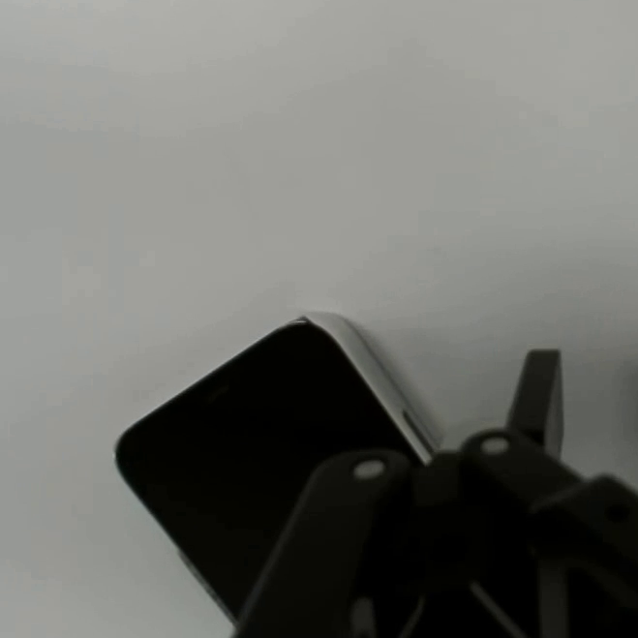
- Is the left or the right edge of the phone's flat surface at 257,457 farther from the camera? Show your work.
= Normal (right, down, forward): x=-0.37, y=0.16, z=-0.91
Result: left
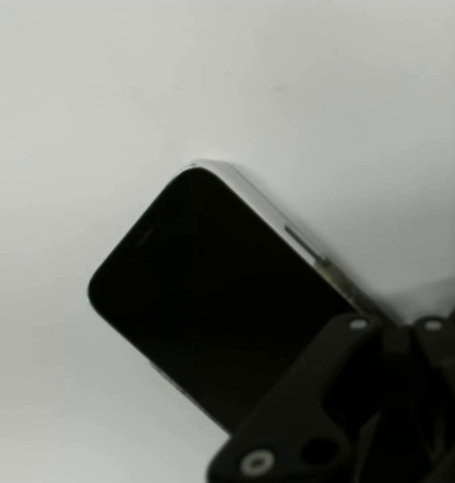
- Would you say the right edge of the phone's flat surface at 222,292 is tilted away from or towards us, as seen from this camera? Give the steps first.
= Normal (right, down, forward): x=-0.46, y=0.22, z=-0.86
Result: towards
